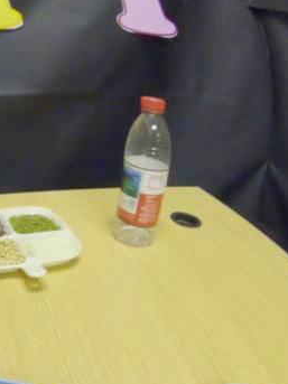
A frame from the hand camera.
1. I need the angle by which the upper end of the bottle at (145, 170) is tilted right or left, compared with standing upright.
Right by 1°.
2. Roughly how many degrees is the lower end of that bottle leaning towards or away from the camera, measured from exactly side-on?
Away by 10°.
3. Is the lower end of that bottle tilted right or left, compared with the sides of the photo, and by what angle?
Left by 8°.
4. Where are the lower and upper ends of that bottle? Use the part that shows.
(131, 245) and (151, 96)
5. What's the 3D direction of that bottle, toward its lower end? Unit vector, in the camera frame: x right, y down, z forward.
[-0.18, 0.96, 0.22]
